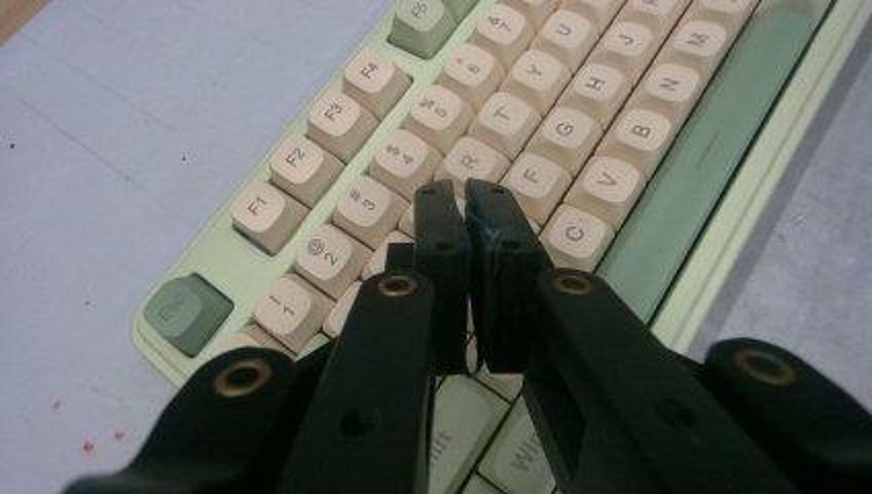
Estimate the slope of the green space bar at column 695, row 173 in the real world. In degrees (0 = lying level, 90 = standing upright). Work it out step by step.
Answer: Ends: upper column 796, row 1; lower column 617, row 306
Axis, lower to upper (right, down, forward): (0.56, -0.80, 0.19)
Up: (-0.19, -0.36, -0.91)
Result: 1 degree
